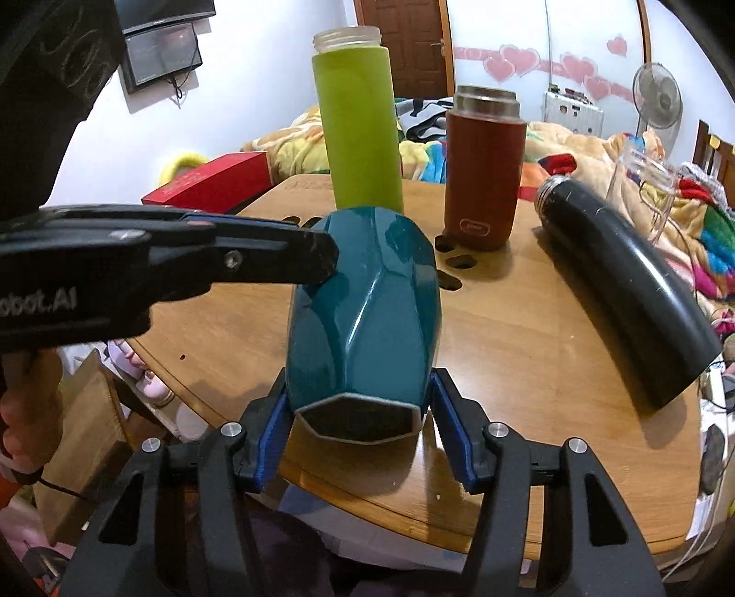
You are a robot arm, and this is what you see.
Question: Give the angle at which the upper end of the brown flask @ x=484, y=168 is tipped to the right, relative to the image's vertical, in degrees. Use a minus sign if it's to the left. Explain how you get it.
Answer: Ends: upper x=486, y=87; lower x=474, y=249
Result: 4

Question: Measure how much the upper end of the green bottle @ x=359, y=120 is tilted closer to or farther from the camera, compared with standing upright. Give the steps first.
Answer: Ends: upper x=339, y=28; lower x=376, y=216
Axis, lower to upper (right, down, forward): (-0.16, -0.71, -0.69)
Up: (-0.10, -0.71, -0.70)
Result: 0 deg

